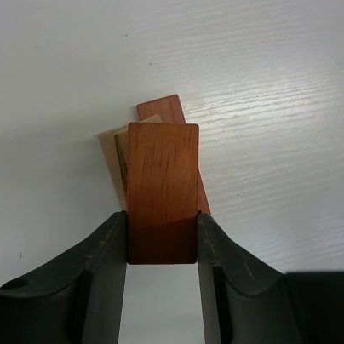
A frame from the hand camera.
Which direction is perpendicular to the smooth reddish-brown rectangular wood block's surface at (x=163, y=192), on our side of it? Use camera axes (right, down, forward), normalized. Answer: x=0.05, y=0.03, z=-1.00
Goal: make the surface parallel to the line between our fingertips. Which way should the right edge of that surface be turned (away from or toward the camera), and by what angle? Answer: turn it 3° toward the camera
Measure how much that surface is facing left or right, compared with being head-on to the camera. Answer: 1° right
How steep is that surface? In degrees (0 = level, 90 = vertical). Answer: 5°
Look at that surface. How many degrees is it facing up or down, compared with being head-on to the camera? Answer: 5° down
